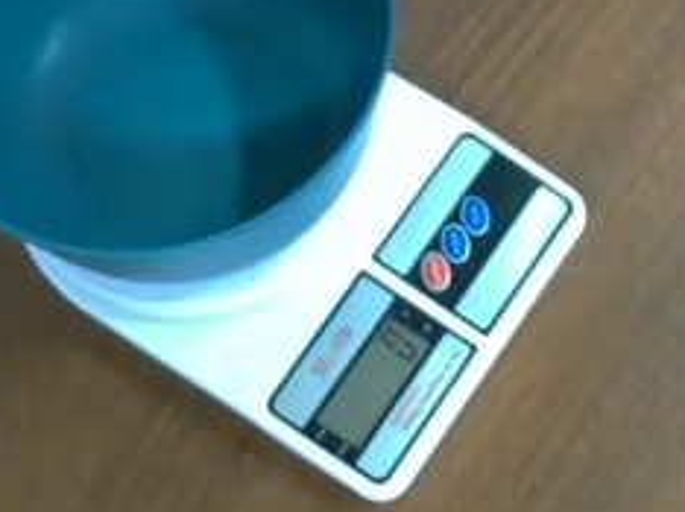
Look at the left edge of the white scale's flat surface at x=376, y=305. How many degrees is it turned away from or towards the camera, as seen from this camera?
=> 0 degrees
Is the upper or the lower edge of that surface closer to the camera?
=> the lower edge
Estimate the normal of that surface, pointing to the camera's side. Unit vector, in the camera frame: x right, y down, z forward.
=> [-0.03, -0.37, -0.93]
